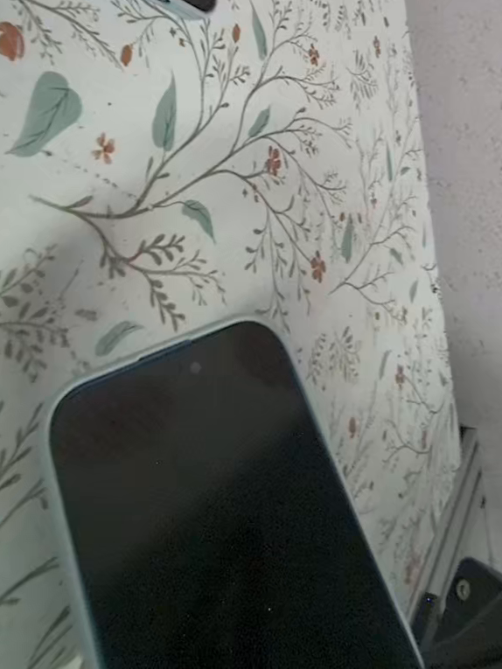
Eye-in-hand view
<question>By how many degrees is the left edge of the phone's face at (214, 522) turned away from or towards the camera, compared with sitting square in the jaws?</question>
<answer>22° towards the camera</answer>
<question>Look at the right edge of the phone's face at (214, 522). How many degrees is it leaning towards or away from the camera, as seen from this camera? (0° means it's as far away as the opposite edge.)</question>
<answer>18° away from the camera</answer>
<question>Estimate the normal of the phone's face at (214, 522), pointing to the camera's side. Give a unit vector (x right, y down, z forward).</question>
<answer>(0.35, -0.21, -0.91)</answer>
